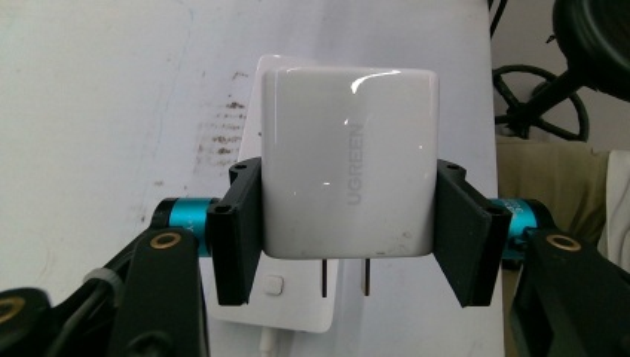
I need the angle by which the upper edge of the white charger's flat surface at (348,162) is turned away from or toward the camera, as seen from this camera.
Toward by 5°

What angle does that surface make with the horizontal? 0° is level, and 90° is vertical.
25°

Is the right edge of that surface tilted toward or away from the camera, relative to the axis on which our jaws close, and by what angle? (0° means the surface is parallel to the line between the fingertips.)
Away by 1°

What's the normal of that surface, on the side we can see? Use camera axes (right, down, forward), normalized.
(0.03, 0.13, -0.99)

